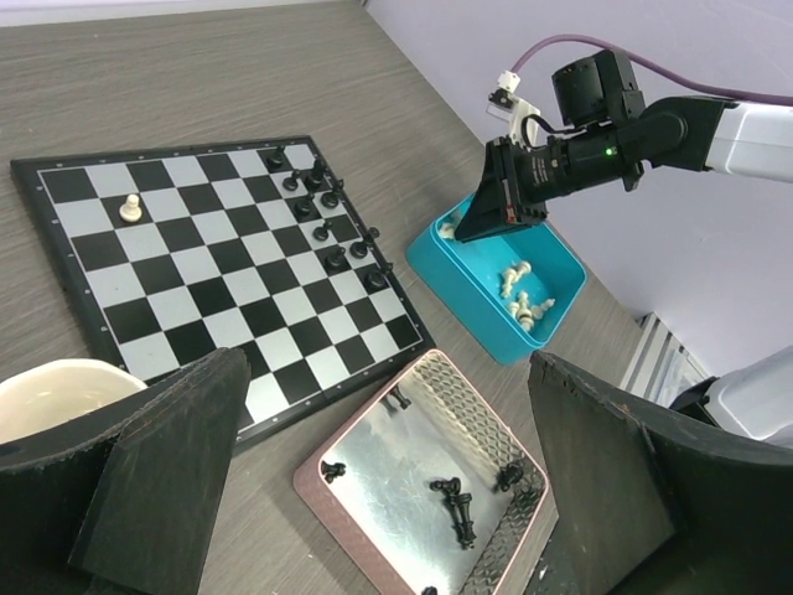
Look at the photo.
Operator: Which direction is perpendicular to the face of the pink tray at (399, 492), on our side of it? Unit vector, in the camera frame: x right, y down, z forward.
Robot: (0.50, -0.46, -0.73)
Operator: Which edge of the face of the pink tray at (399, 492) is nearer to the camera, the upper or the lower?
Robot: lower
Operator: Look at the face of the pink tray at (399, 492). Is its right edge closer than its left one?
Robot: no
